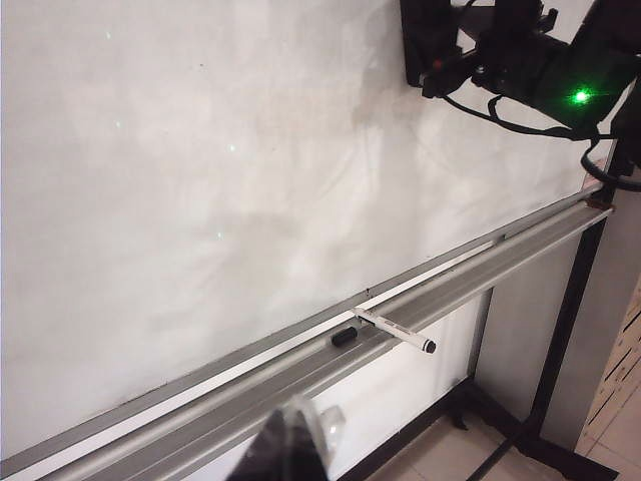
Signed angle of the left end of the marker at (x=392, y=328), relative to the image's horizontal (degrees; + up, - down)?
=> 25
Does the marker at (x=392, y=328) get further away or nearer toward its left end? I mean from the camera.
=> Further away.
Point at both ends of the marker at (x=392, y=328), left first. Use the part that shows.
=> (x=352, y=309) and (x=435, y=348)
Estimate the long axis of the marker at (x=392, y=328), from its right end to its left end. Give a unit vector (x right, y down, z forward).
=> (-0.72, -0.26, 0.65)
